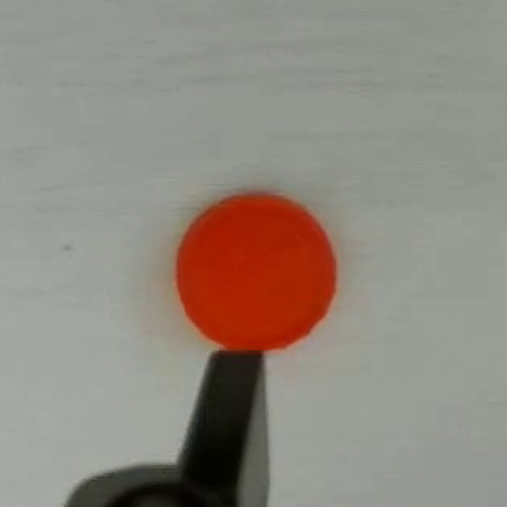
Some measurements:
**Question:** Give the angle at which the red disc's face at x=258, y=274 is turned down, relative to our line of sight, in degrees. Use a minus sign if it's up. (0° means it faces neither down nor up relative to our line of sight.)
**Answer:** 12

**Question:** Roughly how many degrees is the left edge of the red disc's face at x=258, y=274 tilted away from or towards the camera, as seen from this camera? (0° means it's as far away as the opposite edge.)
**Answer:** towards the camera by 2°

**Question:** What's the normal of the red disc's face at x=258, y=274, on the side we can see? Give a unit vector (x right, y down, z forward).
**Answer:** x=0.03, y=0.18, z=-0.98

